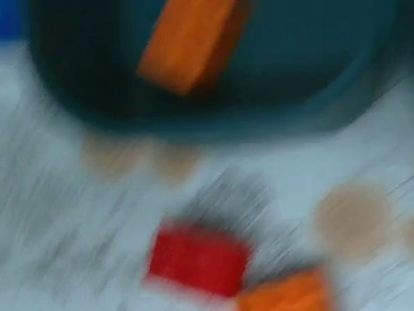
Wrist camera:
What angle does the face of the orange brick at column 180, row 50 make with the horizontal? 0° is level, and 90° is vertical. 3 degrees
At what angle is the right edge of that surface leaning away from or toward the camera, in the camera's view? 28 degrees toward the camera
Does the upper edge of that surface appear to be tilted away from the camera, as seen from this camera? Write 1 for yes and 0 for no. 1
